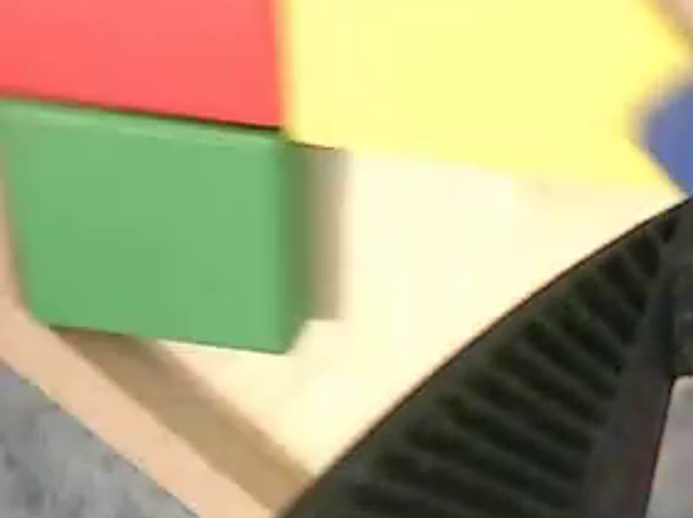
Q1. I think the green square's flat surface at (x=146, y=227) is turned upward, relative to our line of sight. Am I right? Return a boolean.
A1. false

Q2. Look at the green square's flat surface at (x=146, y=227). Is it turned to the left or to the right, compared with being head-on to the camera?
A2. to the left

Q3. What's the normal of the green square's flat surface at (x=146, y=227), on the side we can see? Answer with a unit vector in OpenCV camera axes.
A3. [-0.33, 0.54, -0.77]

